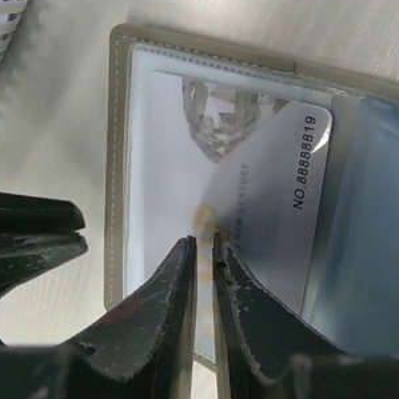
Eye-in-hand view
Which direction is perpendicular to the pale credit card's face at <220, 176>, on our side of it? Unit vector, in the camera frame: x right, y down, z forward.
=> [-0.60, 0.30, -0.74]
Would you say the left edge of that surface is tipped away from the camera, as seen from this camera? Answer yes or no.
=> yes
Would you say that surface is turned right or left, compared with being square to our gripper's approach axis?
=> left
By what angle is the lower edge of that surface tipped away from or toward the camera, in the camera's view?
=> away from the camera by 19 degrees
